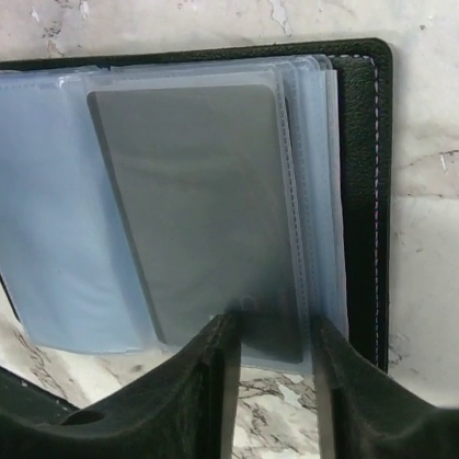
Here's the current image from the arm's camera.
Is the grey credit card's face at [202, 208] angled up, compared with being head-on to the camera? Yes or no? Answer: No
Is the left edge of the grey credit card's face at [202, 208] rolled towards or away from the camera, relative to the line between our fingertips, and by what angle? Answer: 18 deg away
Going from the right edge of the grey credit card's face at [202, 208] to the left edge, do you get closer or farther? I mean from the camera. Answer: Farther
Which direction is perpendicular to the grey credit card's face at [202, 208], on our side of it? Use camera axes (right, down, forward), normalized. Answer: [-0.42, 0.42, -0.81]
